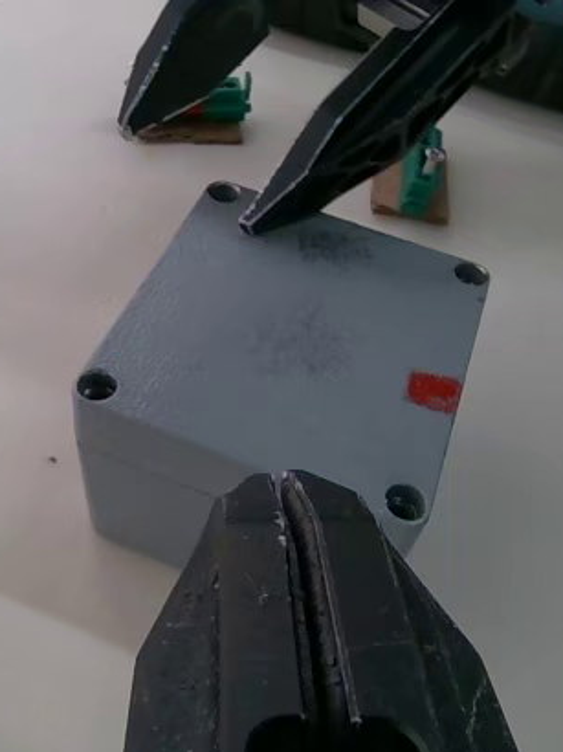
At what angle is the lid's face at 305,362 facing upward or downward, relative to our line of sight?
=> Up by 41 degrees
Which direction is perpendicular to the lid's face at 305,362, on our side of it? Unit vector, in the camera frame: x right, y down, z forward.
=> [0.17, -0.63, -0.76]
